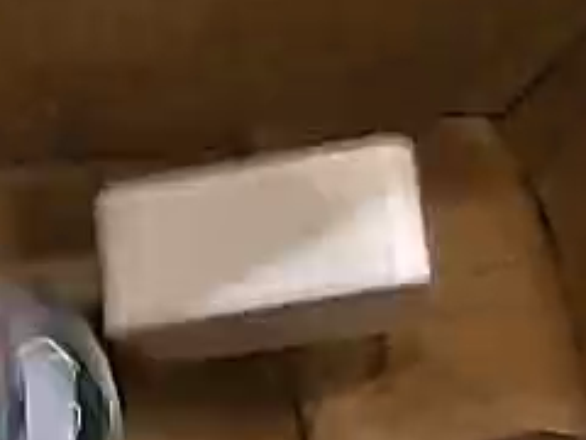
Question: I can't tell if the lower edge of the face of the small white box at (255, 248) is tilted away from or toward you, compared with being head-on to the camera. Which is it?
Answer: Toward me

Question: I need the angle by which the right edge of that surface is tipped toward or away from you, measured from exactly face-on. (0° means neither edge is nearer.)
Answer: 8 degrees away from me

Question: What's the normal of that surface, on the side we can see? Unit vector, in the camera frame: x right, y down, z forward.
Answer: x=0.16, y=-0.31, z=-0.94

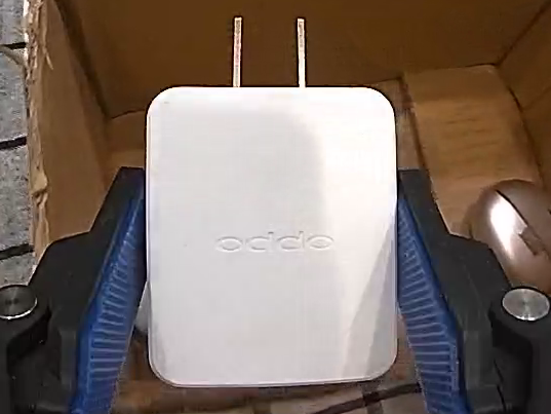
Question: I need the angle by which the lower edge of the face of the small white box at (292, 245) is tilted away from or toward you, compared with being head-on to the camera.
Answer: 5 degrees toward me

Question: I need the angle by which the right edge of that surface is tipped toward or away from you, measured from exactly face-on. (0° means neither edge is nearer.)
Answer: 6 degrees away from me

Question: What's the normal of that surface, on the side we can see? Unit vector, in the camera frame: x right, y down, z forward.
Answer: x=0.08, y=-0.15, z=-0.99

